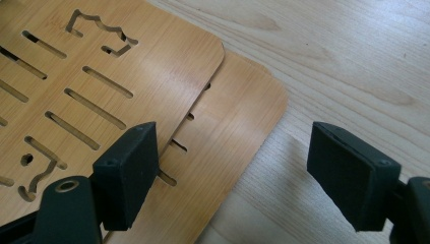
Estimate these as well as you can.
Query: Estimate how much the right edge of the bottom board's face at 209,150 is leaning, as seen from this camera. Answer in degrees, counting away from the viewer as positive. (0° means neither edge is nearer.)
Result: -4
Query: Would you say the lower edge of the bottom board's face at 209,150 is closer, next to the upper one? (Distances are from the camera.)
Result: yes
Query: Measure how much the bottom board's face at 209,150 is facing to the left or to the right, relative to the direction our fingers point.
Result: left by 4 degrees
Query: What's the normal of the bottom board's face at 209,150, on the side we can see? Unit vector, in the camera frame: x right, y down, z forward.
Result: (-0.04, -0.29, -0.95)
